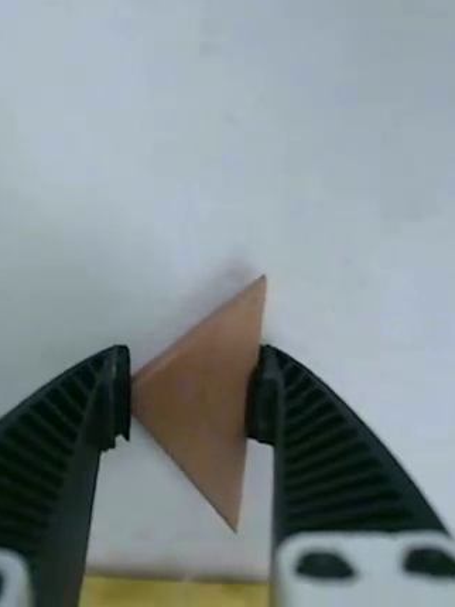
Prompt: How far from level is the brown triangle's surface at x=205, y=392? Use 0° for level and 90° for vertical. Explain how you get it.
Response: Normal (right, down, forward): [0.17, 0.27, -0.95]
Up: [0.06, 0.31, -0.95]
Result: 7 deg

